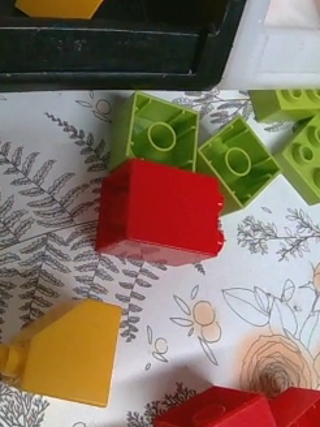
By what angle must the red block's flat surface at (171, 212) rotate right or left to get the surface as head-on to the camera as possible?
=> Turn it left by 29°.
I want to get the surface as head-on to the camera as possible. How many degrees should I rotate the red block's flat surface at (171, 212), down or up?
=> Turn it down by 13°.
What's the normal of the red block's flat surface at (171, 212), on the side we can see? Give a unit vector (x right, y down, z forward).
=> x=0.46, y=-0.20, z=-0.86
